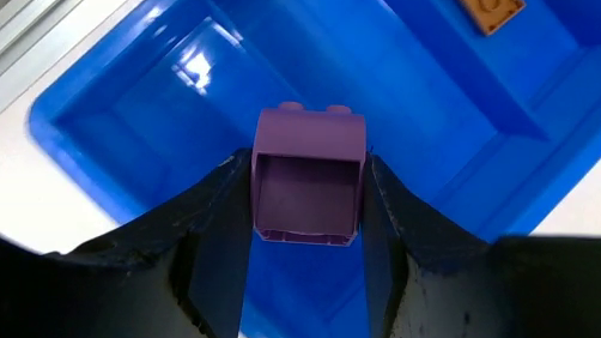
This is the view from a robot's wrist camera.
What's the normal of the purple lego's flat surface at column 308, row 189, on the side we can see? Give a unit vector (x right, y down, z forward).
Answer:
x=-0.05, y=0.05, z=-1.00
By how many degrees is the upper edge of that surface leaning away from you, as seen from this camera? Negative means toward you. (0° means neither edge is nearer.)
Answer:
-6
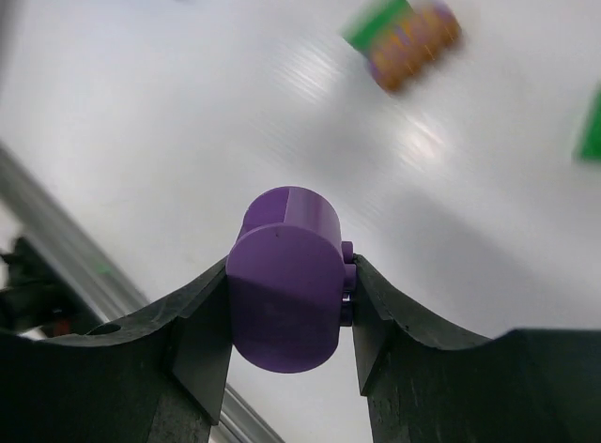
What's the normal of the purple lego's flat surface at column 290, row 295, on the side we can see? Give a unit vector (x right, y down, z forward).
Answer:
x=-0.03, y=0.41, z=-0.91
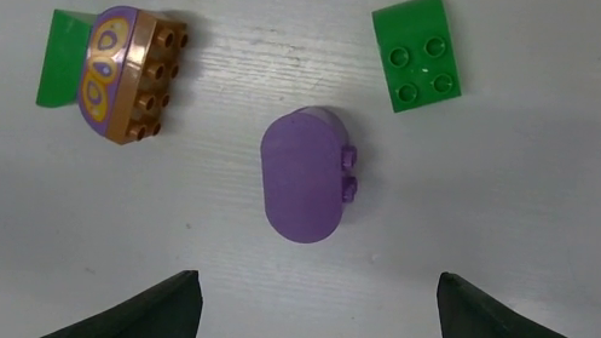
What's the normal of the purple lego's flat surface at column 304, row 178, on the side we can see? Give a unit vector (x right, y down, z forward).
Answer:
x=-0.20, y=0.22, z=-0.96
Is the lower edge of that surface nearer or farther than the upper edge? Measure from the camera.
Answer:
Farther.
